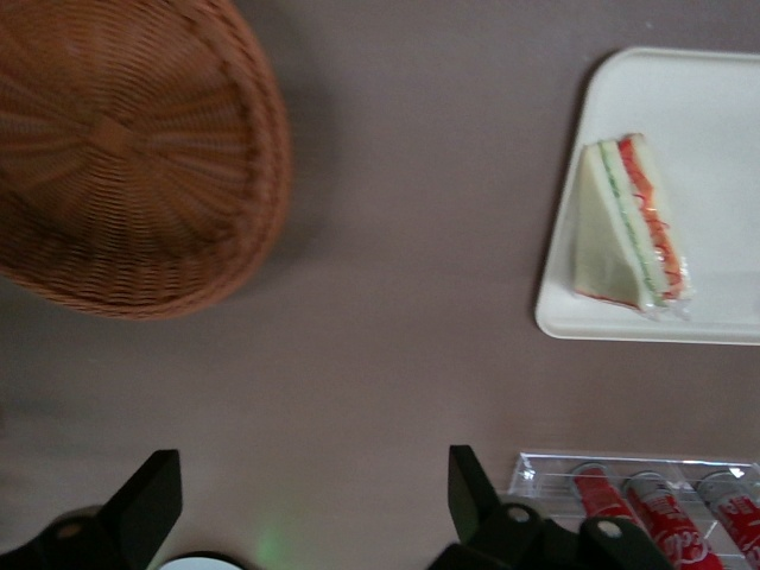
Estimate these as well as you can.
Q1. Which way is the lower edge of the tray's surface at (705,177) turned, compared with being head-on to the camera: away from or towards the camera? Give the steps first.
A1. Normal (right, down, forward): (0.02, 0.45, -0.89)
Result: Away from the camera.

